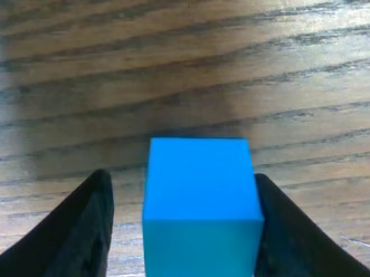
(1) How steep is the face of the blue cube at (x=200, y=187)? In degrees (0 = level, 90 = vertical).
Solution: 88 deg.
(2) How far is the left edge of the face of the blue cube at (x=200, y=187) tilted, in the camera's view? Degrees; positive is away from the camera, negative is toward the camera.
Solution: -5
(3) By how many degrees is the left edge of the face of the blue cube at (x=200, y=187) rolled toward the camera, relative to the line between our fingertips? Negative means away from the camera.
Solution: 0
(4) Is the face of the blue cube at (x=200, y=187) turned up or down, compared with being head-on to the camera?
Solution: Up.
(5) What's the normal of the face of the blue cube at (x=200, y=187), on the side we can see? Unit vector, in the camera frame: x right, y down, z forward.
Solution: [0.03, -0.75, -0.66]
